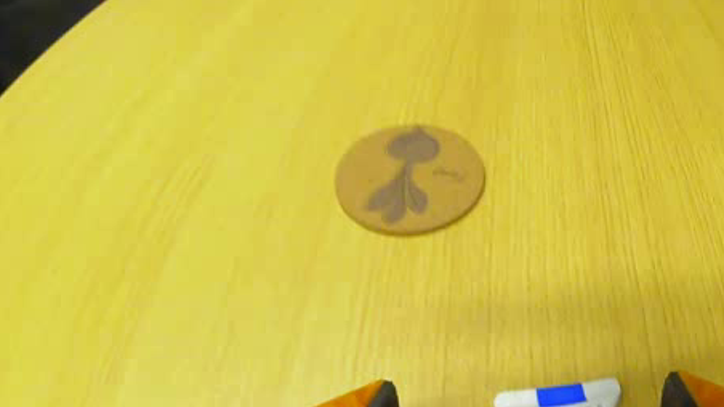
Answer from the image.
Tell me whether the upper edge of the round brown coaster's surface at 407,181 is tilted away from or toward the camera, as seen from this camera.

away from the camera

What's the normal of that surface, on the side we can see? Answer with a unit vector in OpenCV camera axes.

x=-0.14, y=-0.63, z=-0.77

